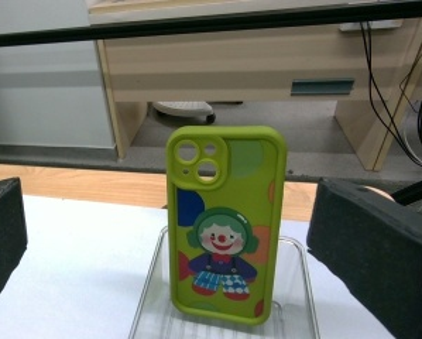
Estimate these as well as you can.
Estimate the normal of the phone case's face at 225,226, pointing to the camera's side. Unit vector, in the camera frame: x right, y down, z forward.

x=-0.07, y=0.34, z=-0.94

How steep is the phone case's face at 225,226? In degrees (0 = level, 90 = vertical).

76 degrees

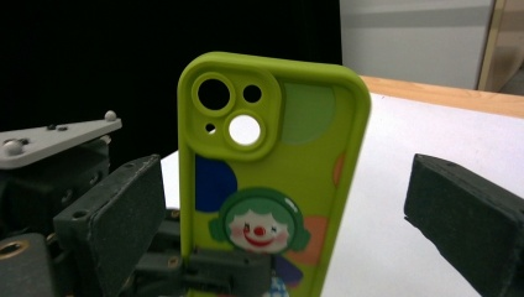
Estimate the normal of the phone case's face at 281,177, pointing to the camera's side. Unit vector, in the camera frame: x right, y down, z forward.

x=-0.08, y=0.38, z=-0.92

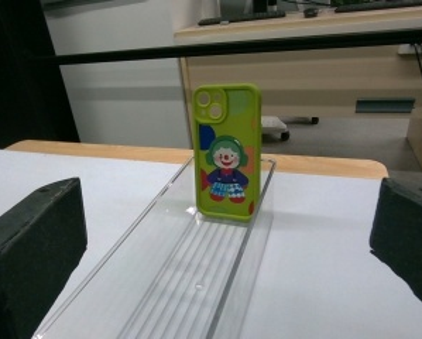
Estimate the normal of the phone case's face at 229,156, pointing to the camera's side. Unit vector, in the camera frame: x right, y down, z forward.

x=-0.35, y=0.25, z=-0.91

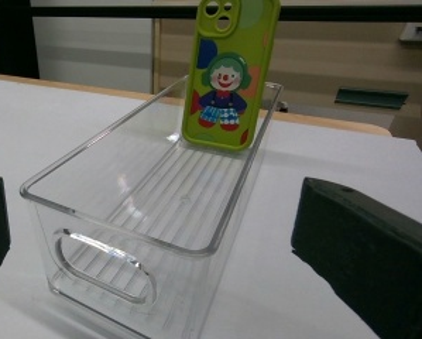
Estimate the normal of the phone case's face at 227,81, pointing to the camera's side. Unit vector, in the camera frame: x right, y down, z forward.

x=-0.23, y=0.23, z=-0.95

